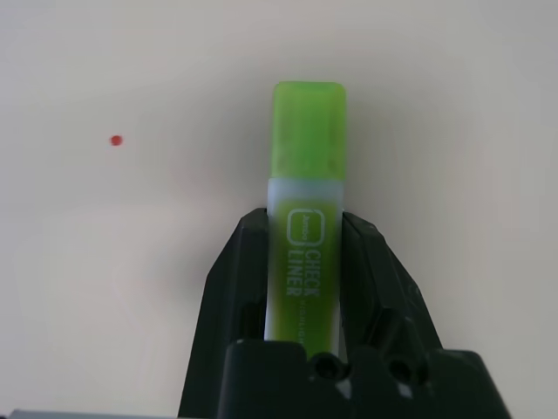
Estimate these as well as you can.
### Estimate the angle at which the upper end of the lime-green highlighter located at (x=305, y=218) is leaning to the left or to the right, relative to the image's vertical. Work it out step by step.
Ends: upper (x=310, y=82); lower (x=301, y=357)
Result: right by 2°

